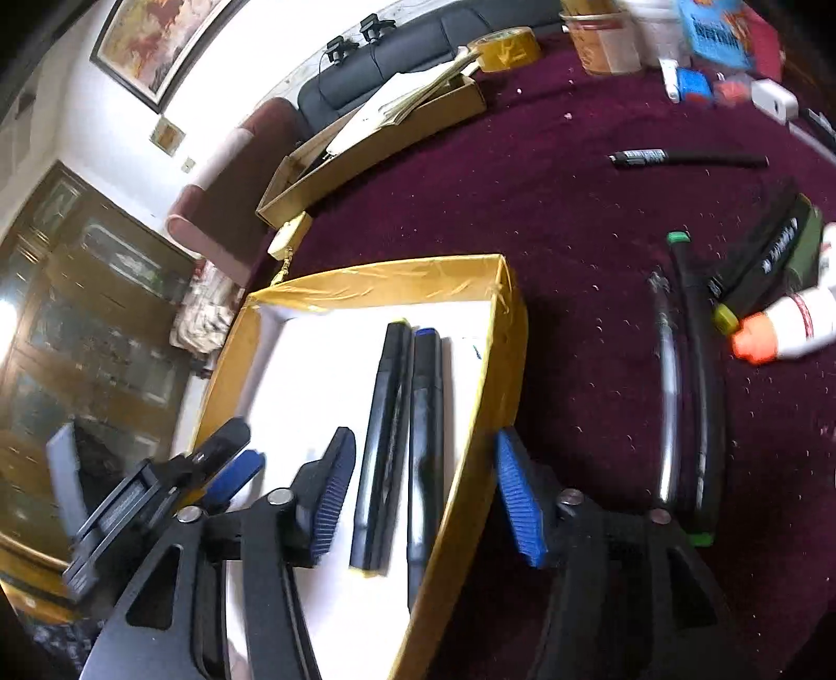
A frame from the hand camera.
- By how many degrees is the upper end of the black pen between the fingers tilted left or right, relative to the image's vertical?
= 3° right
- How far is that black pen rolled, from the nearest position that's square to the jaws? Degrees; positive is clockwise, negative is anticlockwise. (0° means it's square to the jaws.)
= 4
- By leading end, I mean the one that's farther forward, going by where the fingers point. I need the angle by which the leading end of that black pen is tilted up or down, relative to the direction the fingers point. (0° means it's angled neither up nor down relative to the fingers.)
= 48° up
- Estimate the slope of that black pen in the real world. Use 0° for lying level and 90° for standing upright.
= 1°
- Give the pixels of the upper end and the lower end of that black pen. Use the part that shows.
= (431, 328) and (418, 611)
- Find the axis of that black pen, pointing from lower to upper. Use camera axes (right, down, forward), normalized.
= x=0.05, y=-0.87, z=0.49
